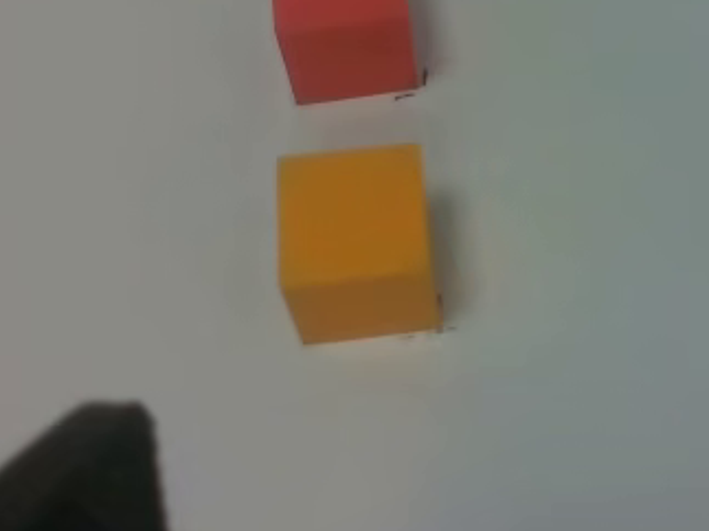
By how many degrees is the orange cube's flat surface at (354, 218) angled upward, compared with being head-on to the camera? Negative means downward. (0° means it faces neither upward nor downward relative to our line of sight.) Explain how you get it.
Normal (right, down, forward): [-0.13, -0.42, -0.90]
Result: 27
